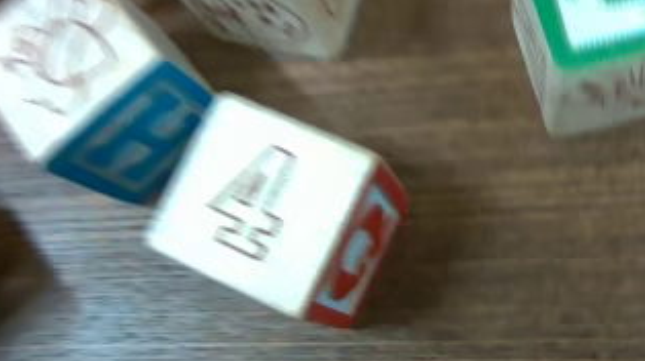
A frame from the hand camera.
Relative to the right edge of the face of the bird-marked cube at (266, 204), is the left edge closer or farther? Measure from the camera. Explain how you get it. Normal (right, down, forward): [-0.30, -0.23, -0.93]
Result: farther
